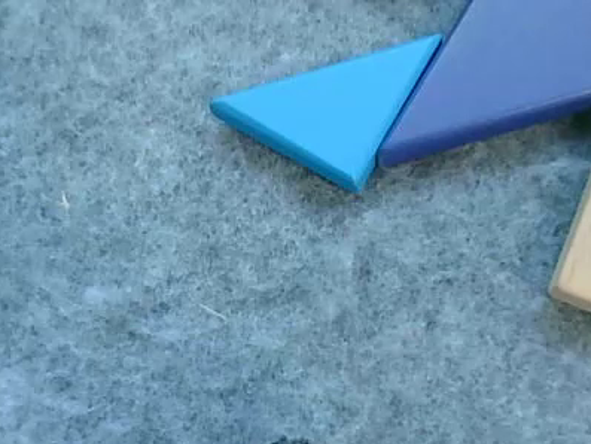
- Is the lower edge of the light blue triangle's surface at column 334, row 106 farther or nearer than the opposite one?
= Nearer.
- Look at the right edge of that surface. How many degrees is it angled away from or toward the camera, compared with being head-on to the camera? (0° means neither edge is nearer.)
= Toward the camera by 5 degrees.
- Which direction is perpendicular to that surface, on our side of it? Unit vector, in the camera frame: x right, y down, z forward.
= [-0.13, -0.29, -0.95]
